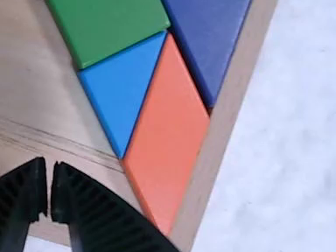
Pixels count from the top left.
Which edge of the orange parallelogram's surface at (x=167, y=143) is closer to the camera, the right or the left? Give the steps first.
Normal (right, down, forward): x=0.35, y=0.12, z=-0.93
Result: The left edge.
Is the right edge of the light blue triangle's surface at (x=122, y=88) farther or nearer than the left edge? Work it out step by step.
Normal (right, down, forward): x=0.33, y=0.11, z=-0.94
Result: Farther.
